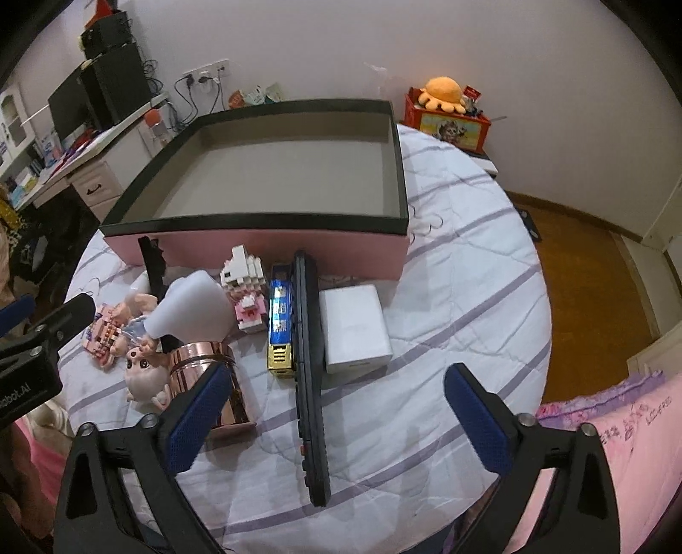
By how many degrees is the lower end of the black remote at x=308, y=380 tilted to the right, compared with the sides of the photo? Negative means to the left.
3

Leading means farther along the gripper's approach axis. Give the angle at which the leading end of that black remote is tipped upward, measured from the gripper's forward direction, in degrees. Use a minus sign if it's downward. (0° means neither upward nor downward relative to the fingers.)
42

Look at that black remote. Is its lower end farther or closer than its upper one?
Closer.

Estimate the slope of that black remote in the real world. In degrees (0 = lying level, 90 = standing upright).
2 degrees.

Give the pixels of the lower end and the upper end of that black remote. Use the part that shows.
x=317, y=507 and x=304, y=251

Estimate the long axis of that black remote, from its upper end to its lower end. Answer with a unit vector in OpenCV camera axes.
[0.09, 0.81, -0.59]

